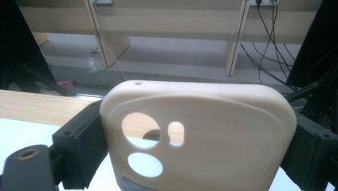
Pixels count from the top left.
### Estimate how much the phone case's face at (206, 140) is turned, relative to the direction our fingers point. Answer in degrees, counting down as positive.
4

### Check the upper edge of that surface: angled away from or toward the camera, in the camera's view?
Toward the camera

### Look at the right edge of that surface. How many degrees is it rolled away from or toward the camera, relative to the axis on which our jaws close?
Toward the camera by 10°

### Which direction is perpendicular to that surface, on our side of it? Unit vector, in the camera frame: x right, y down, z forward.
(-0.17, 0.37, -0.91)

